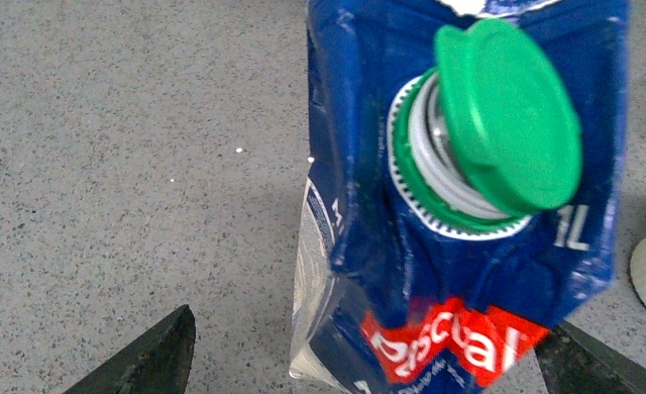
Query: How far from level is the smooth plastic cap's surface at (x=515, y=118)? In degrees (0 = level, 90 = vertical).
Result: 27 deg
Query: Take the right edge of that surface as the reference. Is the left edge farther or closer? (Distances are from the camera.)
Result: closer
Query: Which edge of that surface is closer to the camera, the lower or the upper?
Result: lower
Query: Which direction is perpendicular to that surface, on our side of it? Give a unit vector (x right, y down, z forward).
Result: x=0.45, y=-0.28, z=-0.85
